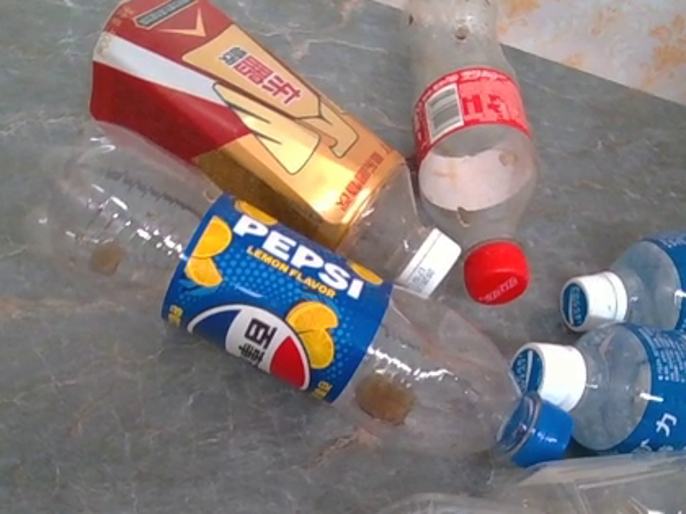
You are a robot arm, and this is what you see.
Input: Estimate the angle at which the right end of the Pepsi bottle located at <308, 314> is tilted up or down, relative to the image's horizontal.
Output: 30° down
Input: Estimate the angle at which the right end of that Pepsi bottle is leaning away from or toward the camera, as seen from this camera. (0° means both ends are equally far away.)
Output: 5° away from the camera
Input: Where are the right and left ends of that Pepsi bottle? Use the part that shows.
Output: <558, 460> and <46, 161>
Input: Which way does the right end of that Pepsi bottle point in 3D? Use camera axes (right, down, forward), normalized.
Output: (0.86, 0.51, 0.08)
